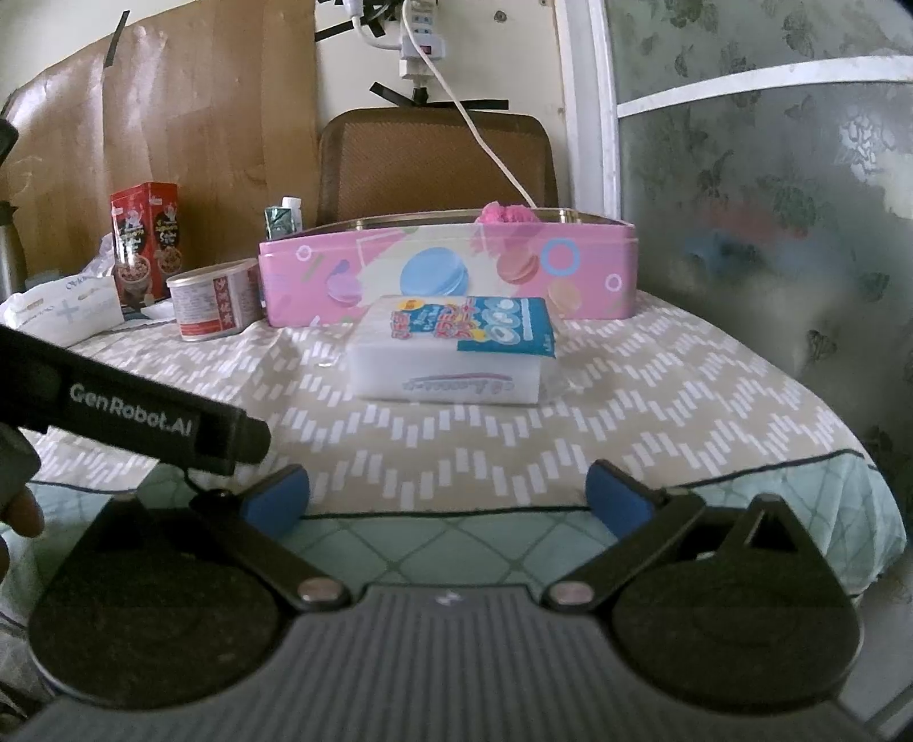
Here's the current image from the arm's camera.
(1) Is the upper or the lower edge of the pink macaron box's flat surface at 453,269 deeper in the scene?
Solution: Lower.
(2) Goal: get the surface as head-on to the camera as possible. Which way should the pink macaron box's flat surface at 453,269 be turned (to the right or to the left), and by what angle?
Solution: Turn it right by 4°.
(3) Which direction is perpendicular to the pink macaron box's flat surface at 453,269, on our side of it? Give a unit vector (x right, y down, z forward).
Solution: x=-0.07, y=0.40, z=-0.92
